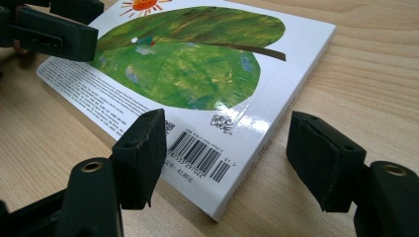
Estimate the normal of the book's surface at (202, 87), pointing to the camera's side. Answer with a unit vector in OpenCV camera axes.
x=-0.21, y=-0.48, z=-0.85
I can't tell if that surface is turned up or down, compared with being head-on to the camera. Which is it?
up
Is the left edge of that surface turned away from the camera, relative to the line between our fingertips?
yes
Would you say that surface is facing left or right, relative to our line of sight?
left
